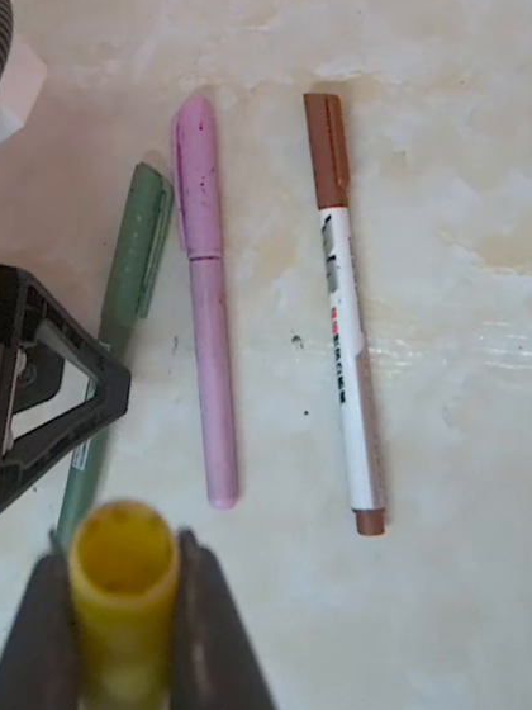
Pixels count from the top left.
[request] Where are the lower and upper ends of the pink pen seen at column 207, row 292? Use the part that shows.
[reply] column 224, row 508 and column 191, row 94
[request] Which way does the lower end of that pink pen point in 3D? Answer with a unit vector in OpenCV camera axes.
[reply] x=0.08, y=1.00, z=0.01
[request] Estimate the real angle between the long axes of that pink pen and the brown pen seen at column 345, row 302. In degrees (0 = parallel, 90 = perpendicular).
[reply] 1°
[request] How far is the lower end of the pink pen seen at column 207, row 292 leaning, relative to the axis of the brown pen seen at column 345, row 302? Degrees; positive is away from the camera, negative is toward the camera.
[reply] 1
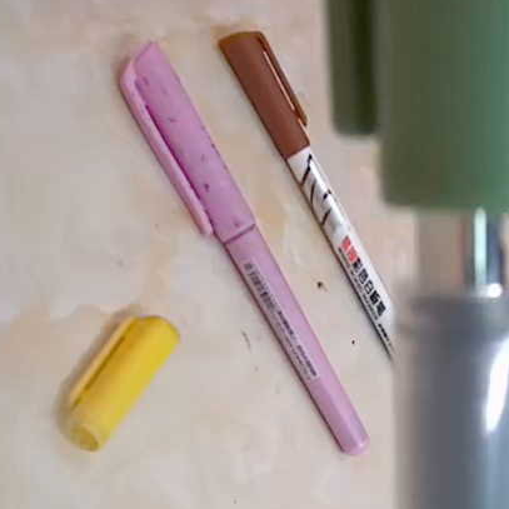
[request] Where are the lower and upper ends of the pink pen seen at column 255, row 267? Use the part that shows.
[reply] column 363, row 452 and column 131, row 52
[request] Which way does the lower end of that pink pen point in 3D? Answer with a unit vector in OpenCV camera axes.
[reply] x=0.51, y=0.85, z=0.10
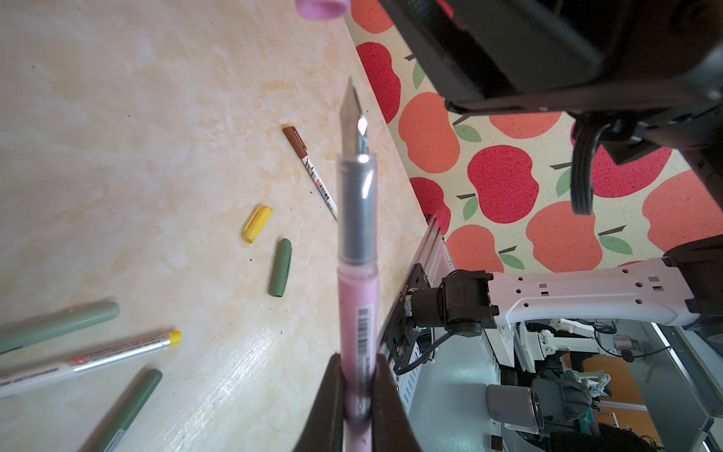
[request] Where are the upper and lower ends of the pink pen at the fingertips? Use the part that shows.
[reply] column 353, row 79 and column 361, row 451
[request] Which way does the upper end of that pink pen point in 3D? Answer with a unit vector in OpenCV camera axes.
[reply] x=-0.02, y=-0.94, z=-0.35
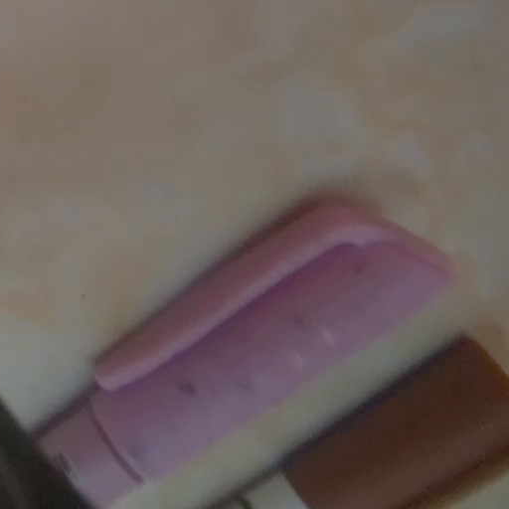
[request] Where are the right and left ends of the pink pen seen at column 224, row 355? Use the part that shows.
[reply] column 405, row 224 and column 59, row 474
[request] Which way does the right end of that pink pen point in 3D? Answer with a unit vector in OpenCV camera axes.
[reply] x=0.75, y=-0.67, z=-0.03
